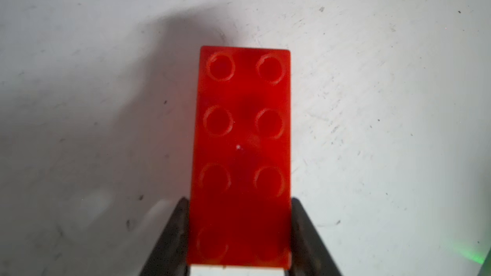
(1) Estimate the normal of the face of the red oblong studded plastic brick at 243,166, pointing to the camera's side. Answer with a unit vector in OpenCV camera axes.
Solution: (0.06, 0.09, -0.99)
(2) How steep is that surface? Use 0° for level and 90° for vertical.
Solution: 26°
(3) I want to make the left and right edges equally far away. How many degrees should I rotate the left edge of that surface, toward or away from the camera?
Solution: turn it away from the camera by 3°
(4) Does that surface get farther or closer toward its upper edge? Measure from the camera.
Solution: closer
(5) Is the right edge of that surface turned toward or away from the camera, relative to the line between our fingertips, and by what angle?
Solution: away by 2°
